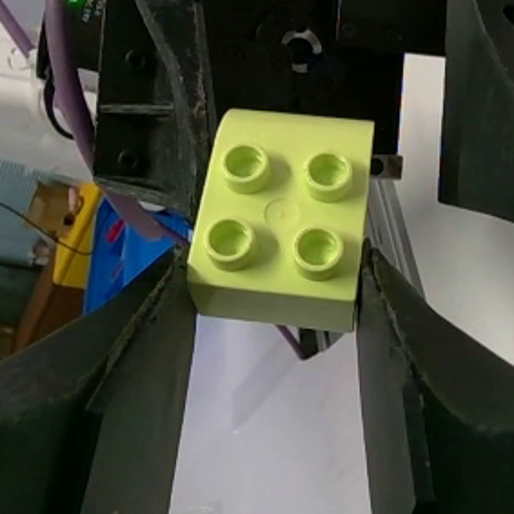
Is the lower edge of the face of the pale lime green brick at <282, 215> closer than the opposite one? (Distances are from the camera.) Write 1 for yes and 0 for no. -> 1
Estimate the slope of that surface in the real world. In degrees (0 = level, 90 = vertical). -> 62 deg.
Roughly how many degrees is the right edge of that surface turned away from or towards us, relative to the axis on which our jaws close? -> 1 deg away from us.
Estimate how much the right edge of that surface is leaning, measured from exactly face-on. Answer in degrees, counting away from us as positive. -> -1
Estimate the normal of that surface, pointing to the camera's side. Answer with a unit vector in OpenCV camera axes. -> [-0.06, -0.34, -0.94]
